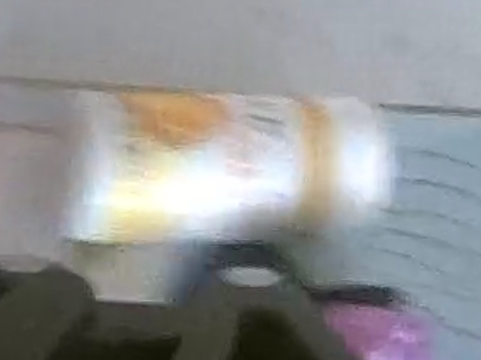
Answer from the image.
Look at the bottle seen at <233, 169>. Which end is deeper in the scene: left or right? right
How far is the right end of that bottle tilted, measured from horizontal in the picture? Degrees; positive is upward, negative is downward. 0
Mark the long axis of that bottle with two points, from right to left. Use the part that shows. <394, 167> and <69, 168>
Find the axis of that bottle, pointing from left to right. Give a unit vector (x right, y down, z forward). x=0.92, y=0.02, z=0.40
